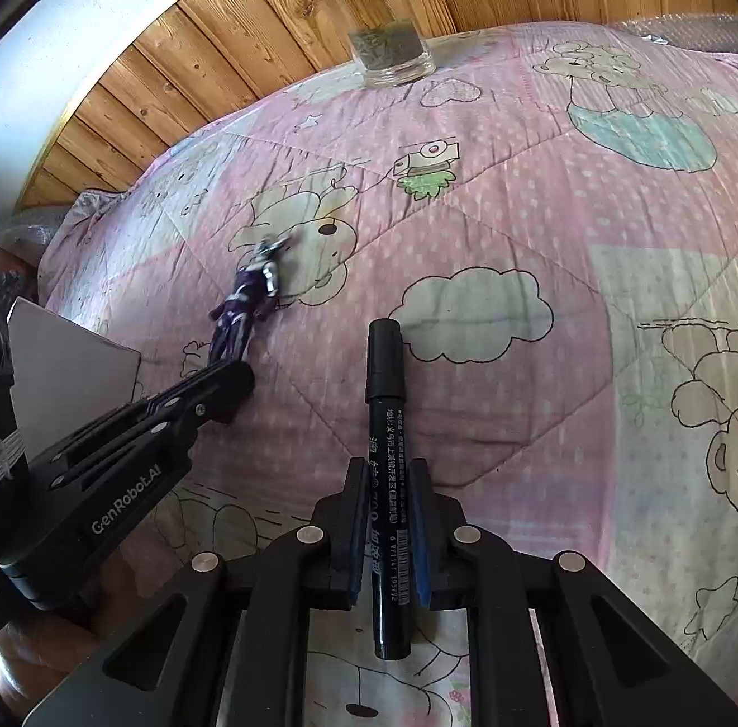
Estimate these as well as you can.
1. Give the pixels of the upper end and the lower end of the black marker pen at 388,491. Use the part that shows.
385,318 and 391,660
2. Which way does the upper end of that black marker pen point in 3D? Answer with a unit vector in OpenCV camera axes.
x=0.00, y=-0.92, z=0.40
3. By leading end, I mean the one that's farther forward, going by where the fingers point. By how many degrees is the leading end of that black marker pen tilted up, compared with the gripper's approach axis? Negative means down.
54
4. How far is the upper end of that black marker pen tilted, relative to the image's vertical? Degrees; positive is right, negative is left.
-1
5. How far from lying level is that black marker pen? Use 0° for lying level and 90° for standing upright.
3°
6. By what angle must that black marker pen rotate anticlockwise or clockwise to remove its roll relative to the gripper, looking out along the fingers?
Turn it clockwise by 1°
